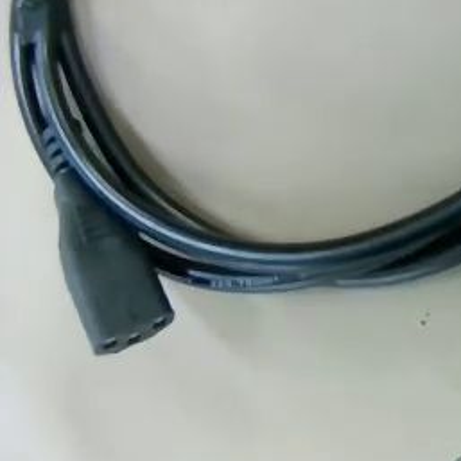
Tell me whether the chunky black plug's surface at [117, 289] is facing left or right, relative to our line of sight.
Left.

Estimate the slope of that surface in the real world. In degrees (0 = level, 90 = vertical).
37 degrees.

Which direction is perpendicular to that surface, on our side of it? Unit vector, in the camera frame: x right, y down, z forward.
[-0.19, -0.20, -0.96]

